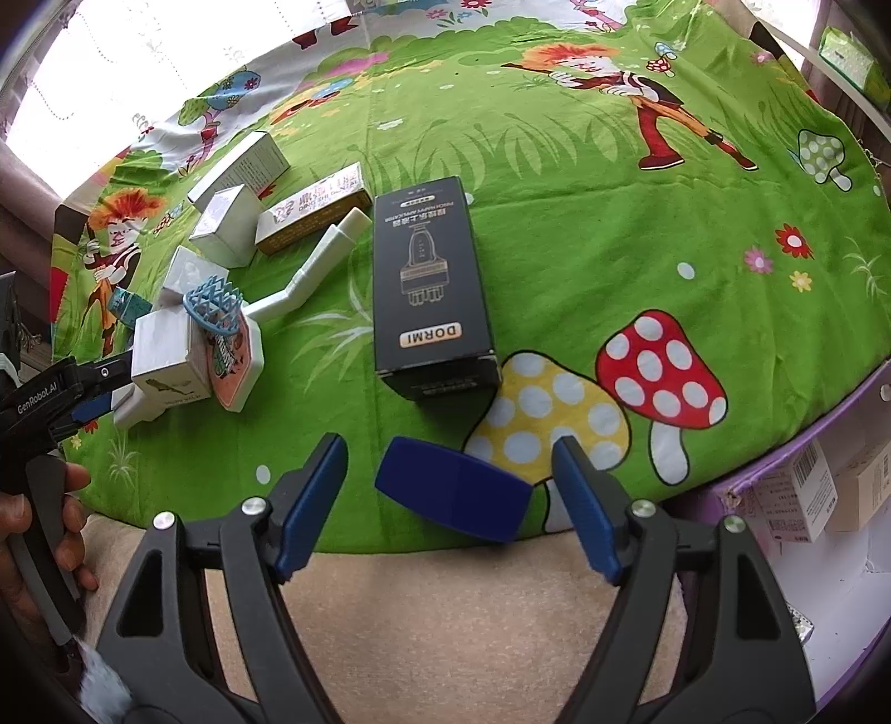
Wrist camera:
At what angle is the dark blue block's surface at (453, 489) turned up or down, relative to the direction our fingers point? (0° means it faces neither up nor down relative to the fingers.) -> 33 deg up
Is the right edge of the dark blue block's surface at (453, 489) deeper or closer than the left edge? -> Closer
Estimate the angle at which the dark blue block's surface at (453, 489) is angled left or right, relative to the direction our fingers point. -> 16 deg left
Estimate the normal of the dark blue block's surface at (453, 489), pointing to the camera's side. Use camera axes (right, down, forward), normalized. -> (-0.25, -0.27, -0.93)
